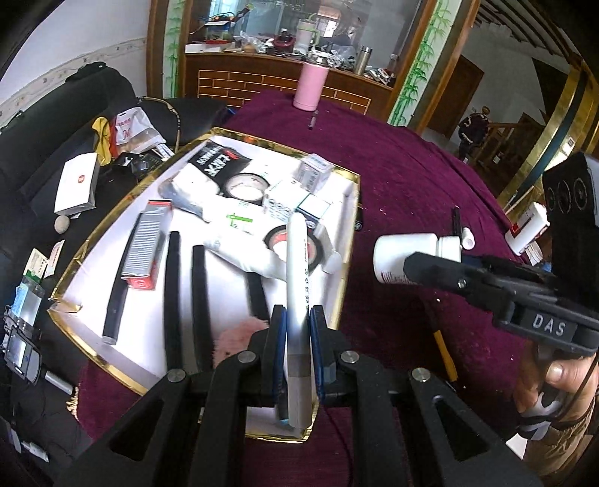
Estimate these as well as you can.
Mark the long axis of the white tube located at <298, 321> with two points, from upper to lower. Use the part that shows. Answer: <296, 212> and <299, 428>
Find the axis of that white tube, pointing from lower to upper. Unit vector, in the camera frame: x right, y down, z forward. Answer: x=-0.02, y=-0.90, z=0.43
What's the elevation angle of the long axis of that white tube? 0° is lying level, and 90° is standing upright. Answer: 13°
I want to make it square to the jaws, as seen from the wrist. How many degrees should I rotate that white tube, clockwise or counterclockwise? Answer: Turn it clockwise by 1°
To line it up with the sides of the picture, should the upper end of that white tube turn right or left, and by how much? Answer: Turn it right by 1°
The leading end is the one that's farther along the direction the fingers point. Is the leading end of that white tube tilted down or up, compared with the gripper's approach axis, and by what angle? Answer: Up by 51°
